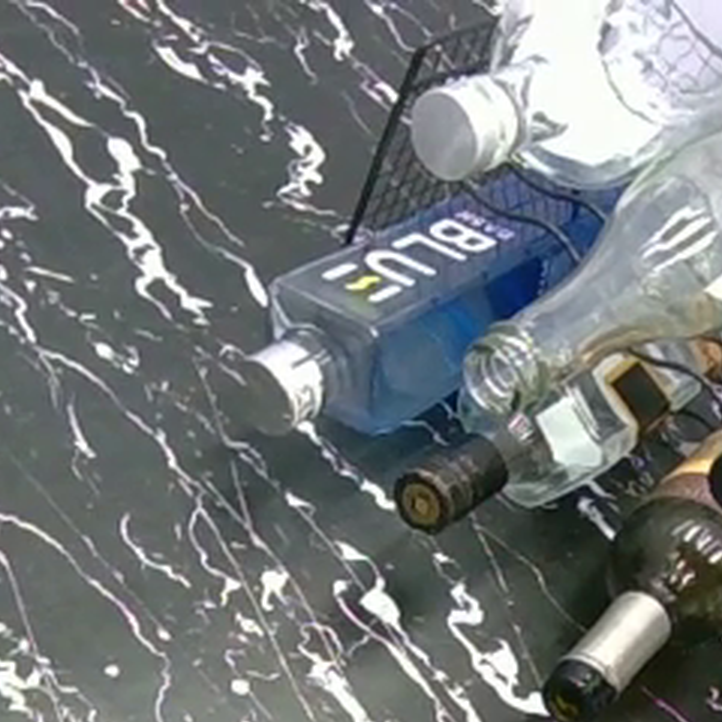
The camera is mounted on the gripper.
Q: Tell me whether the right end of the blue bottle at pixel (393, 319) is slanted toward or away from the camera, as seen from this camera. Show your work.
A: Ends: right (552, 218); left (236, 420)
Axis, left to right (right, down, forward): x=0.67, y=-0.45, z=0.59
Result: away from the camera
